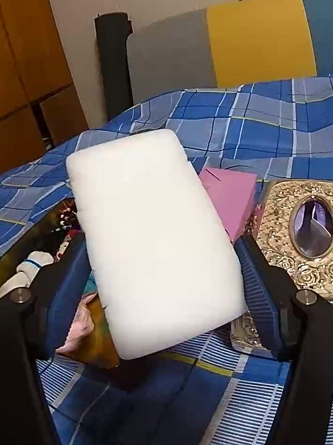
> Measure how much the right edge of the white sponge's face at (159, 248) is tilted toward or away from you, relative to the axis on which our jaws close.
Away from me by 3 degrees
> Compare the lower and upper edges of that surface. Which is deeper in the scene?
The upper edge
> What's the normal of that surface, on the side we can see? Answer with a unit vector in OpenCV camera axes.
(0.06, -0.43, -0.90)
